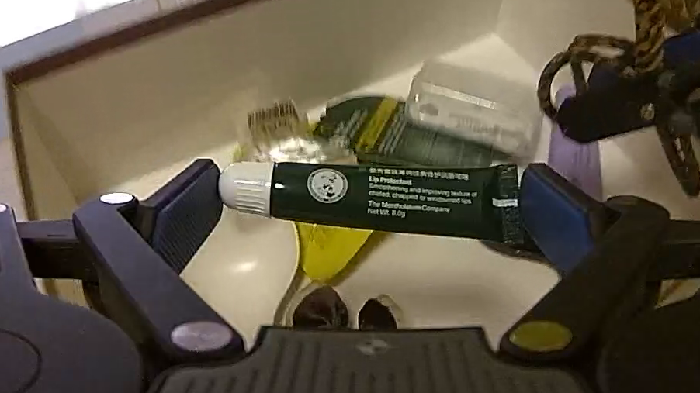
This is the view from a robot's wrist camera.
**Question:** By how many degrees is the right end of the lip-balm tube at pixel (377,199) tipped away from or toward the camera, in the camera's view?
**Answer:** Away by 3 degrees

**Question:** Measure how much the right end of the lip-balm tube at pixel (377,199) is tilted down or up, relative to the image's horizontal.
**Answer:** Down by 4 degrees

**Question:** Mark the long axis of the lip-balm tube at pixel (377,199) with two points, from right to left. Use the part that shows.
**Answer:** (538,207) and (217,183)

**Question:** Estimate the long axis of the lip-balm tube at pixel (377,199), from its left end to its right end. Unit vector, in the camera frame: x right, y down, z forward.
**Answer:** x=1.00, y=0.08, z=-0.01

